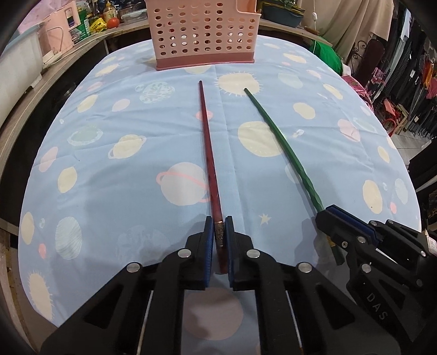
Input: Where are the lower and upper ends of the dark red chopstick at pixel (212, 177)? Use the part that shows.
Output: (225, 273) and (200, 80)
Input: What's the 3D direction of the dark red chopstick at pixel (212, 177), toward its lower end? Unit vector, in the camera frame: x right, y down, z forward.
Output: (0.13, 0.88, -0.46)
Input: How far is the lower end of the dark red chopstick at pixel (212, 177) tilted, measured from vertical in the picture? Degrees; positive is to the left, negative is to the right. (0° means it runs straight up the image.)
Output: -7
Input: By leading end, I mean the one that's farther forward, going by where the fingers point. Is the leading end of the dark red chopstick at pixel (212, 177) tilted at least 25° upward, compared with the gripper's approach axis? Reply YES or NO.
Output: YES
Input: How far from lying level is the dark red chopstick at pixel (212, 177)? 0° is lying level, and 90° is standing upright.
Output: 1°
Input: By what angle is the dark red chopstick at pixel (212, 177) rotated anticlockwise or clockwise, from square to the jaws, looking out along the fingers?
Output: 10° anticlockwise
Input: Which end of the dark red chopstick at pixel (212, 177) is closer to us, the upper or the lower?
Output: the lower end
